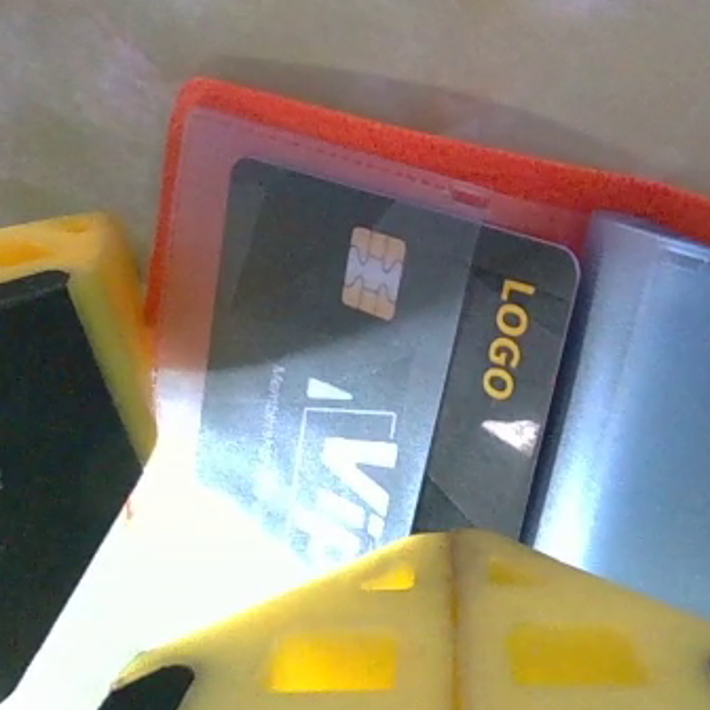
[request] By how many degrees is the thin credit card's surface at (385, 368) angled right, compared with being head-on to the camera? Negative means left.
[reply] -32
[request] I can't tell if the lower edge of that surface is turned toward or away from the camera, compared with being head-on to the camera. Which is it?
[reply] away from the camera
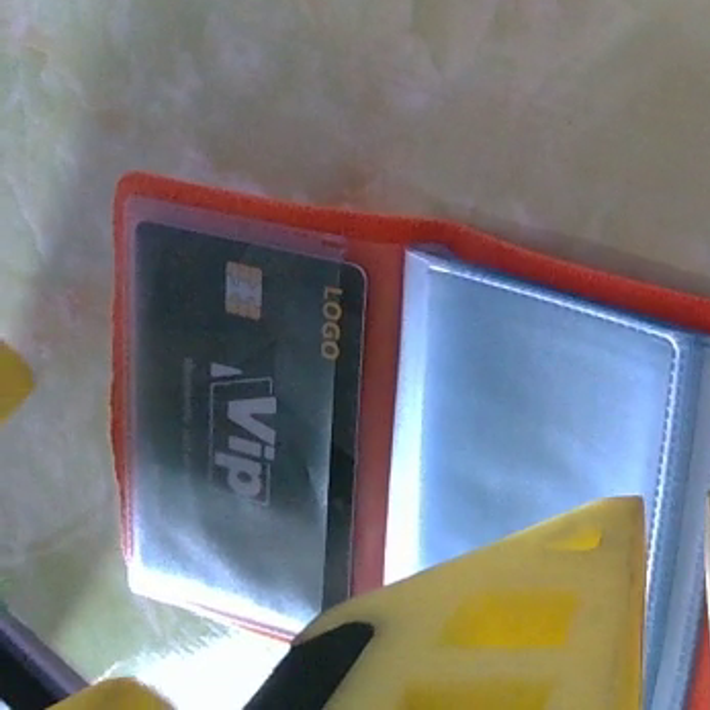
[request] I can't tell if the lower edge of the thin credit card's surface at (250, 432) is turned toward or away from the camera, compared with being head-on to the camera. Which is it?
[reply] away from the camera
